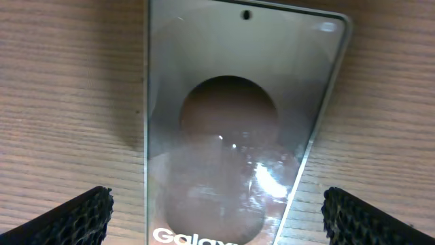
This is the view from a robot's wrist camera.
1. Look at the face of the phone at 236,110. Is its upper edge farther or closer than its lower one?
closer
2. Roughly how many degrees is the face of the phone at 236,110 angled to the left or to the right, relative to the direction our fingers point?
4 degrees left
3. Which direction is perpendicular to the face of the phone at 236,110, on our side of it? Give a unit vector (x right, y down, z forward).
(-0.08, 0.40, -0.91)
